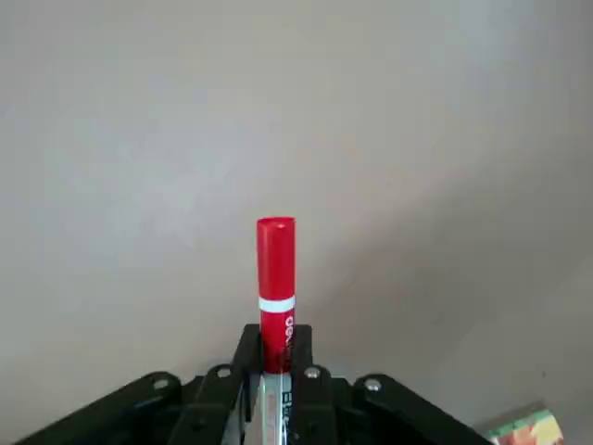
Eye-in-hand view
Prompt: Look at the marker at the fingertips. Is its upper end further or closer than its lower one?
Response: Closer

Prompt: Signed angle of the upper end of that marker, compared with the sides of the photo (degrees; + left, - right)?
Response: 0

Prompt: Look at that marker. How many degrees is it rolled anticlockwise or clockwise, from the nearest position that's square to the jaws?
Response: 1 degree clockwise

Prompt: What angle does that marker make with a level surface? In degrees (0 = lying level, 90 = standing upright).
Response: 8 degrees

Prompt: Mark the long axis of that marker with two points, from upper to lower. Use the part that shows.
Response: [276, 217] and [276, 444]

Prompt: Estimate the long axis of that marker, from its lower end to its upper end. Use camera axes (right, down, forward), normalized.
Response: [0.01, -0.98, -0.20]

